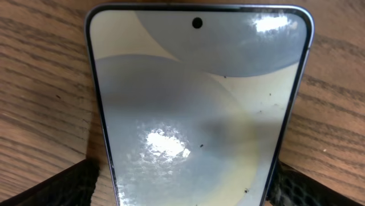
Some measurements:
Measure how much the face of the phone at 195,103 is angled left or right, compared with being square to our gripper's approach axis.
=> Left by 2°
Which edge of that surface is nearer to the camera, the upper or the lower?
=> Upper
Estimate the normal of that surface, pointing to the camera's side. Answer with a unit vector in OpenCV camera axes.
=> [-0.03, 0.37, -0.93]
